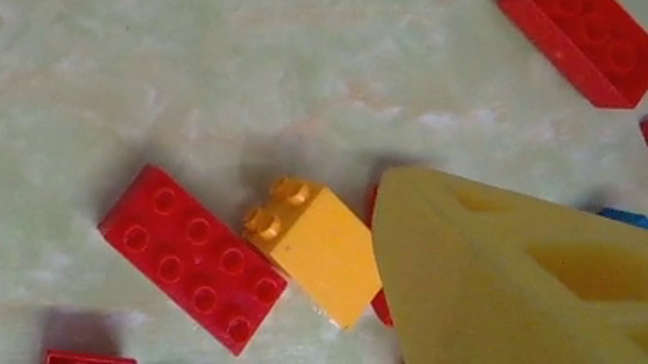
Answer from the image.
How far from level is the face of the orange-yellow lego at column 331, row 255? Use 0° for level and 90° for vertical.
2°

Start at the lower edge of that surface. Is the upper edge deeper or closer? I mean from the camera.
closer

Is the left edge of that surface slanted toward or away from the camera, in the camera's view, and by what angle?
toward by 24°

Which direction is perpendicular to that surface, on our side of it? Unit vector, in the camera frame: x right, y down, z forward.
x=0.40, y=0.12, z=-0.91

